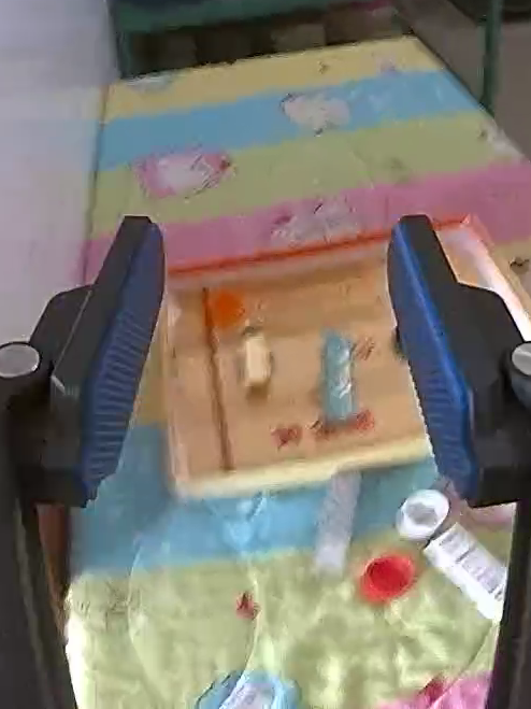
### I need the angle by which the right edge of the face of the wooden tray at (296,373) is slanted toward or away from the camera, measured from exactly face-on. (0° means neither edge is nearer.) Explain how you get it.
Normal (right, down, forward): x=-0.08, y=-0.62, z=-0.78
Result: Toward the camera by 3 deg

